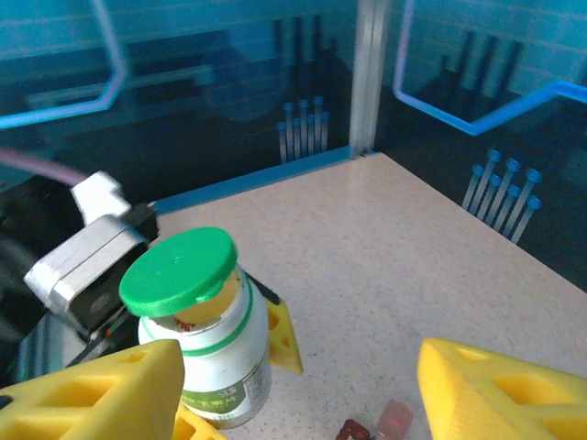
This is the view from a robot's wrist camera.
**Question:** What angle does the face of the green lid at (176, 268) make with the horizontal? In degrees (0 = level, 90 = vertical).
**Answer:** 13°

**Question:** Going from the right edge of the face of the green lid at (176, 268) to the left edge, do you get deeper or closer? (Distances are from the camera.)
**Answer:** deeper

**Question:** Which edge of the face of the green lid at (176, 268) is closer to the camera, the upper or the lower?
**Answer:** lower

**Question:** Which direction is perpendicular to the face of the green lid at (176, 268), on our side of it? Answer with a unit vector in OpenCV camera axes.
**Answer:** x=-0.25, y=-0.80, z=-0.55

